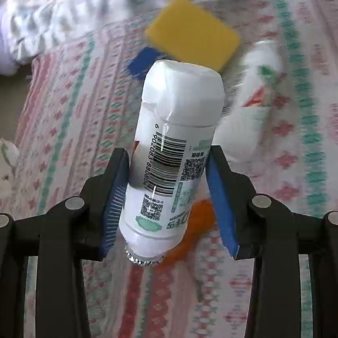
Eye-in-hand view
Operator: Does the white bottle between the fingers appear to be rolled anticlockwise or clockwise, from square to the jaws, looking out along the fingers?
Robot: clockwise
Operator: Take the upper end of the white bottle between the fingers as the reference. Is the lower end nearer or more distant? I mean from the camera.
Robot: more distant
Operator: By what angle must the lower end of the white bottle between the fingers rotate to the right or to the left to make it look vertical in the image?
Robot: turn it 13 deg to the right
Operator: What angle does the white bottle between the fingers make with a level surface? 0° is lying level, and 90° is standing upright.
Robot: 35 deg
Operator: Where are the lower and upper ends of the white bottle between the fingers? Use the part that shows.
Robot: (144, 266) and (190, 61)
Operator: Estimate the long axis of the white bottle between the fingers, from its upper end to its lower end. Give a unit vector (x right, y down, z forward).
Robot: [-0.19, 0.86, 0.48]
